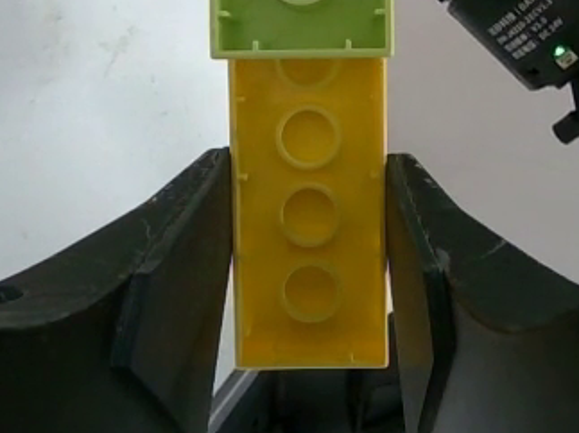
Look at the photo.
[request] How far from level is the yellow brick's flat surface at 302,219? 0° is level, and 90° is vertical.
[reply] 71 degrees
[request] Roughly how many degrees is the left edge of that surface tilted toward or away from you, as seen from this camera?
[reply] away from me by 5 degrees
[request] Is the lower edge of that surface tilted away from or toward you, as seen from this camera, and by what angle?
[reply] away from me by 8 degrees
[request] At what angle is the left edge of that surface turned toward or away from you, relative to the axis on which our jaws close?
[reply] away from me by 1 degree
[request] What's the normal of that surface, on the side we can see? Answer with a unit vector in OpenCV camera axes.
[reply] x=-0.10, y=0.14, z=-0.99
